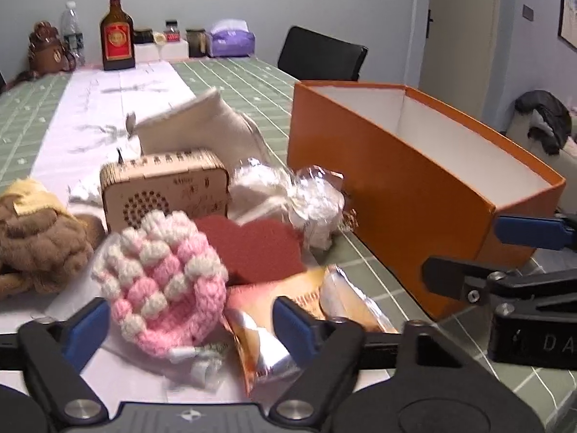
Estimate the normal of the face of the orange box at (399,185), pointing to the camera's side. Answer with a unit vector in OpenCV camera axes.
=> (-0.87, 0.17, -0.47)
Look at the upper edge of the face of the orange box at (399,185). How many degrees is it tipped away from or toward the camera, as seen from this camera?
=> 10° toward the camera
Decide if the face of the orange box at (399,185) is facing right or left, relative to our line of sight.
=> left
